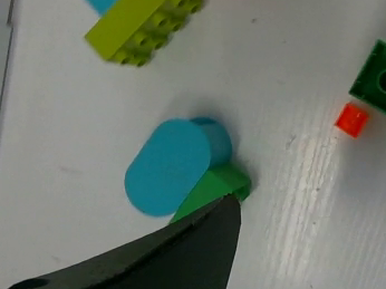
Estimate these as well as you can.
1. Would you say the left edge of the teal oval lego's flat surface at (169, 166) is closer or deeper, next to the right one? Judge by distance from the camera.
deeper
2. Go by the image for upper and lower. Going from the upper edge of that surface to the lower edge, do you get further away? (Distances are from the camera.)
yes
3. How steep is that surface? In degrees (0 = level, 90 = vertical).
0 degrees
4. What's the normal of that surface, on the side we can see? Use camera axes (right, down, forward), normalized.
[-0.43, 0.09, -0.90]
